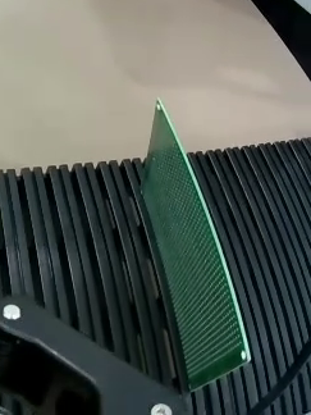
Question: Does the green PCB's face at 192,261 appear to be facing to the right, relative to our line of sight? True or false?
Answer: False

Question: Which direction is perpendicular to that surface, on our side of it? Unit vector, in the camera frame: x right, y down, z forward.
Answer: x=-0.94, y=0.20, z=-0.28

